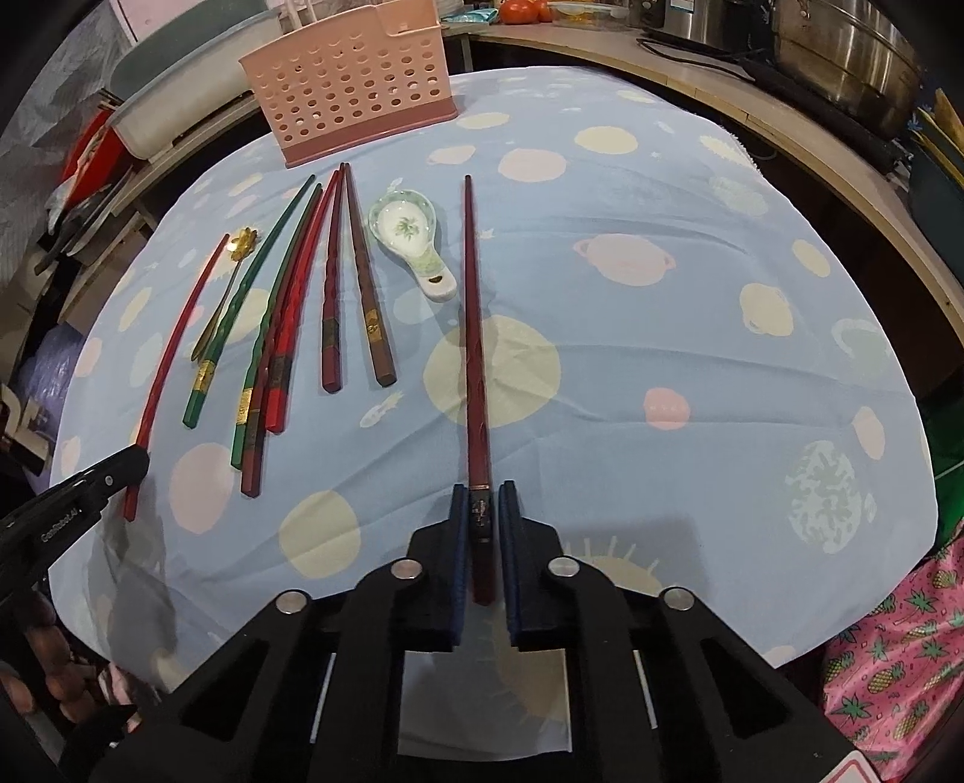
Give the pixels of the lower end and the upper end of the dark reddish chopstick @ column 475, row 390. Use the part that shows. column 485, row 605 and column 468, row 176
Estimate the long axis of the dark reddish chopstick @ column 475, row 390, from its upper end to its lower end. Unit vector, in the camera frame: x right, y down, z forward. (0.04, 0.87, -0.49)
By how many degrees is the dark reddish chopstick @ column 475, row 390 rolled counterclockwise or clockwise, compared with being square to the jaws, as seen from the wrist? 4 degrees counterclockwise
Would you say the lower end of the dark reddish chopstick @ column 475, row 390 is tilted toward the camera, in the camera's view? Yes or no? Yes
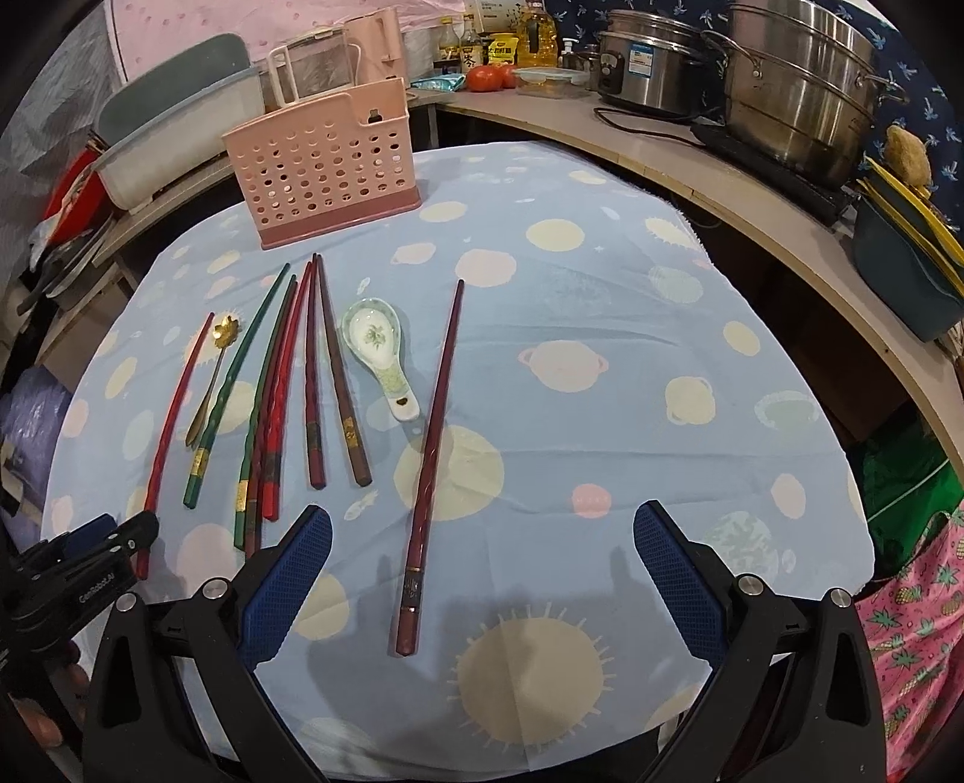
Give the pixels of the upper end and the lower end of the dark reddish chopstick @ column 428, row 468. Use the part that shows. column 461, row 279 and column 404, row 655
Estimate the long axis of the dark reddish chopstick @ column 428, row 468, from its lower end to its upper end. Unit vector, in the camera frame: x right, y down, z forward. (0.07, -0.79, 0.61)
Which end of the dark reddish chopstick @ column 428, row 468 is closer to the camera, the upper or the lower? The lower end
